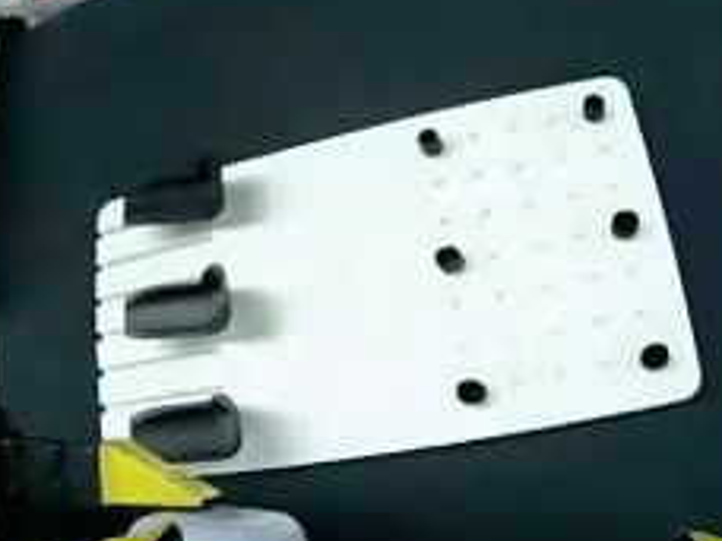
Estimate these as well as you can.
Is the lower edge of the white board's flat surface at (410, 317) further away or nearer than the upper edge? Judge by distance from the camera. Nearer
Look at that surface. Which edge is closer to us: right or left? Right
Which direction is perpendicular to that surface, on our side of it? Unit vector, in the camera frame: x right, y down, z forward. (-0.30, -0.25, -0.92)
